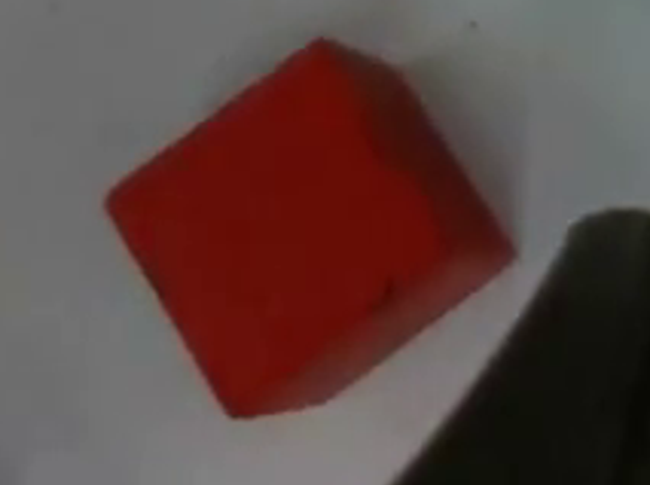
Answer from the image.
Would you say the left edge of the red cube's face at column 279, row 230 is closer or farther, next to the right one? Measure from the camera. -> Farther
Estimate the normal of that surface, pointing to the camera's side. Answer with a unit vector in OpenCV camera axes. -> x=-0.35, y=-0.05, z=-0.94
